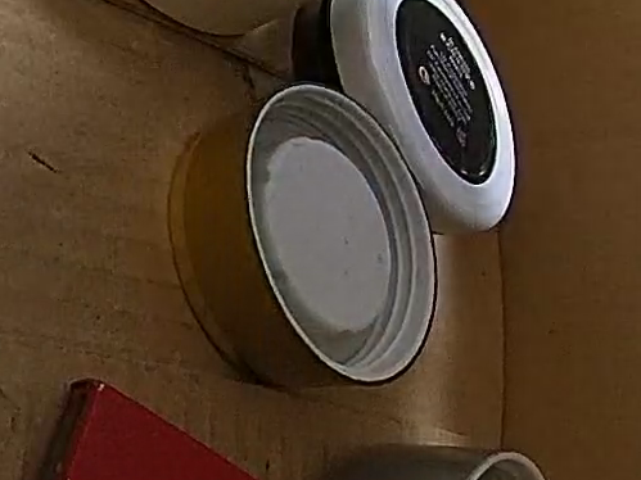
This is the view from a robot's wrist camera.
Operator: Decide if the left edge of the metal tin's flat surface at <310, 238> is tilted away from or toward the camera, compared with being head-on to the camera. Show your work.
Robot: Normal (right, down, forward): x=0.72, y=-0.20, z=-0.66
Result: toward the camera
